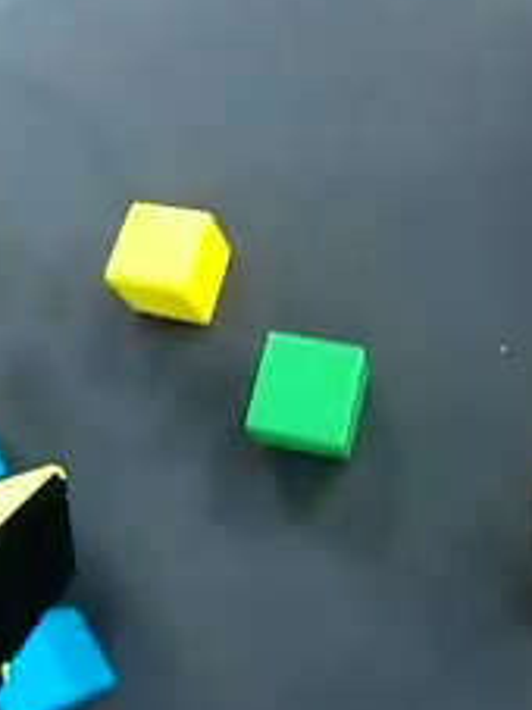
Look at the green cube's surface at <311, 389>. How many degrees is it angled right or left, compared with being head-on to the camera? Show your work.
Normal (right, down, forward): [-0.19, -0.30, -0.94]
Result: left by 7°
